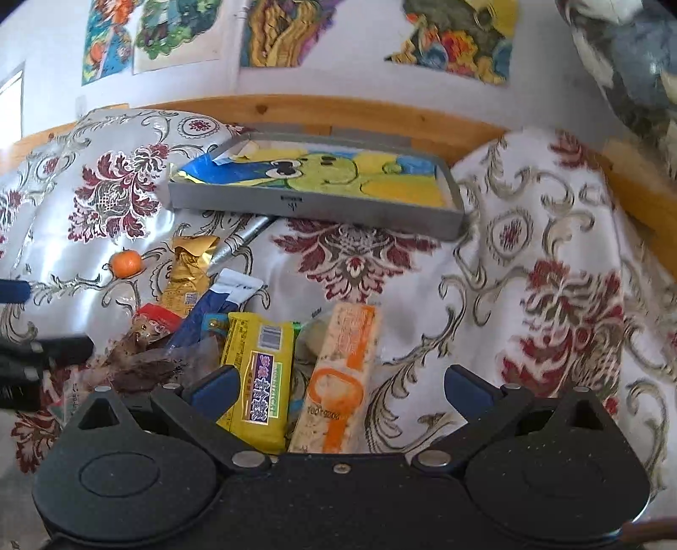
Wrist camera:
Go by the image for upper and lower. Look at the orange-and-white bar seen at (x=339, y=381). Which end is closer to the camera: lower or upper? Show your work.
Ends: upper (x=358, y=302); lower (x=319, y=459)
Axis, lower to upper (right, down, forward): (0.22, -0.69, 0.69)
Result: The lower end.
